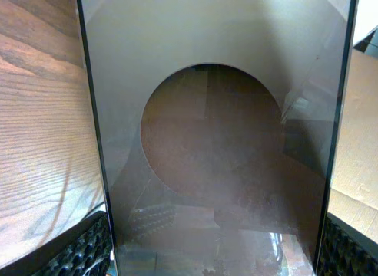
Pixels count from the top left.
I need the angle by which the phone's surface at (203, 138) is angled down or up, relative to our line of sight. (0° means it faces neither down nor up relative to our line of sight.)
down by 16°
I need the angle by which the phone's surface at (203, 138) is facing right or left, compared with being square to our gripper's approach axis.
left by 2°
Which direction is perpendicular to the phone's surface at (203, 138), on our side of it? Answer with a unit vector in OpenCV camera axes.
[-0.14, 0.27, -0.95]
